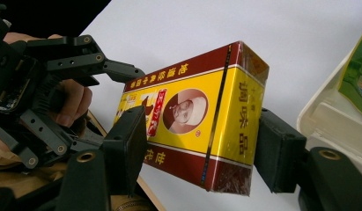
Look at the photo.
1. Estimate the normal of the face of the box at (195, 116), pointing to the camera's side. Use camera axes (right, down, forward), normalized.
x=-0.74, y=-0.28, z=-0.61
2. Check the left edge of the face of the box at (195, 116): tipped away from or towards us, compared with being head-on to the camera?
Away.
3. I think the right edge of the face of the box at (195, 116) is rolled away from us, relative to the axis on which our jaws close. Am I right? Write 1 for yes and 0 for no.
0
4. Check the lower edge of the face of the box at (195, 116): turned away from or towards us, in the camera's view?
Towards.
